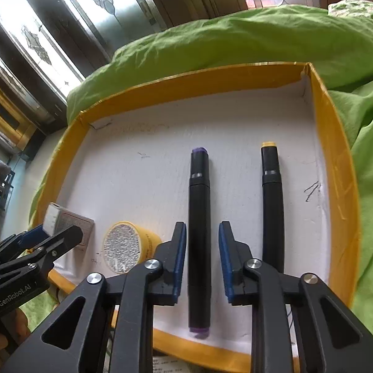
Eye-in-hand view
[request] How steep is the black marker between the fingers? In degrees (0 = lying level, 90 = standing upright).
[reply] 1 degree.
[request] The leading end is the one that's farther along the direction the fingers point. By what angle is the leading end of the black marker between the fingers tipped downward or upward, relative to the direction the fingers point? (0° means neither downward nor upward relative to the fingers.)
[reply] 50 degrees upward.
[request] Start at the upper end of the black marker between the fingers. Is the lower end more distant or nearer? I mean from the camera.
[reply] Nearer.
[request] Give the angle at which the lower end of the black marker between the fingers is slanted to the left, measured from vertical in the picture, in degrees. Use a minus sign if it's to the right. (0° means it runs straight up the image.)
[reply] 0
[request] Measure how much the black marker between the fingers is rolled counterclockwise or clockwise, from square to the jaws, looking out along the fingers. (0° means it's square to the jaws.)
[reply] 0 degrees.
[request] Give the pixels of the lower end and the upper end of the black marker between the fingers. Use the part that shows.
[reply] (199, 335) and (199, 147)
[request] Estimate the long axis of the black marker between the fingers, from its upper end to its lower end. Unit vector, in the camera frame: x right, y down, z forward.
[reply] x=-0.03, y=0.92, z=-0.40
